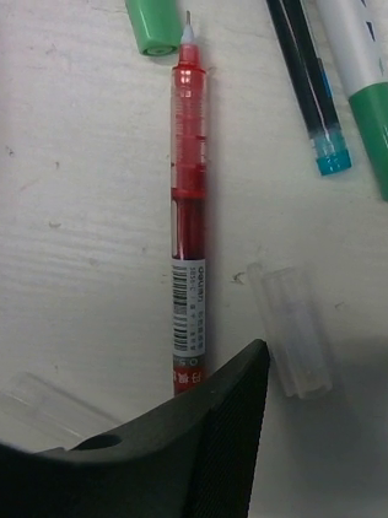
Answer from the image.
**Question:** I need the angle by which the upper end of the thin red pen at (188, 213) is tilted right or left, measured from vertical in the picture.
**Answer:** 0°

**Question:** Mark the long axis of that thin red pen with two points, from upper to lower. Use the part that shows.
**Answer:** (188, 11) and (190, 393)

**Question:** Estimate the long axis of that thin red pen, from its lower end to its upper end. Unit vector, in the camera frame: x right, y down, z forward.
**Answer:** (0.01, -0.99, -0.15)

